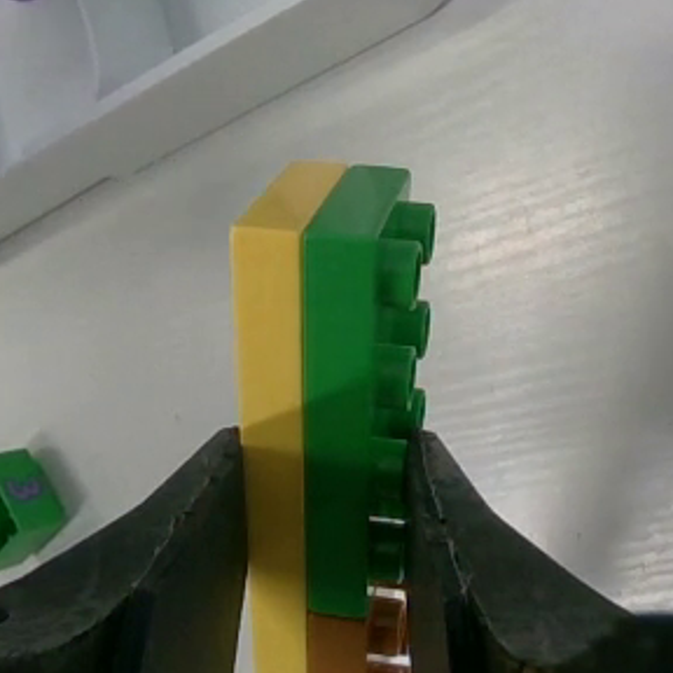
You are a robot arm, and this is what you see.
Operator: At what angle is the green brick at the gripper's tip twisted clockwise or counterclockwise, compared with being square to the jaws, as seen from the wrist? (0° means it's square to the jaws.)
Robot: 4° CW
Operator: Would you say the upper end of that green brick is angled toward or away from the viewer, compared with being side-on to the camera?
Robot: Toward
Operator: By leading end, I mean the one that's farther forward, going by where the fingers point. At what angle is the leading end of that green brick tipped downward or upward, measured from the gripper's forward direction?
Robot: 60° up
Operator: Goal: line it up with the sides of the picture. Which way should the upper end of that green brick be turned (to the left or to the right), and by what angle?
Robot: Turn it 3° left
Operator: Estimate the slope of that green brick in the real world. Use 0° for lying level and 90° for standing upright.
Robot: 12°
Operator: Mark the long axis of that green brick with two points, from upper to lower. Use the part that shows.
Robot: (x=375, y=167) and (x=349, y=617)
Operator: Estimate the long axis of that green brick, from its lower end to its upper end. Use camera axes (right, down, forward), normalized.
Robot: (0.04, -0.94, -0.35)
